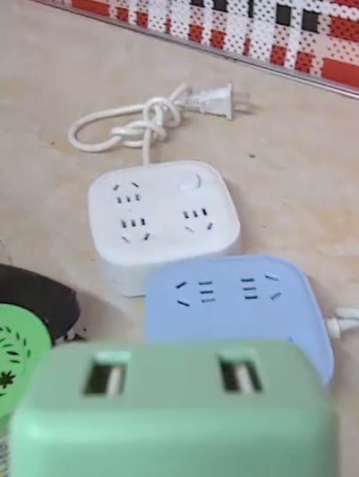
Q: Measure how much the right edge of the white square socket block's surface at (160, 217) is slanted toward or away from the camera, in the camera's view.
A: toward the camera by 4 degrees
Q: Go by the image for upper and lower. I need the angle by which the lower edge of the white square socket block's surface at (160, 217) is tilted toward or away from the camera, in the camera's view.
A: toward the camera by 50 degrees
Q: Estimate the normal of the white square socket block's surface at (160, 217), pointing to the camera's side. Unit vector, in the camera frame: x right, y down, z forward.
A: x=-0.02, y=-0.74, z=-0.67
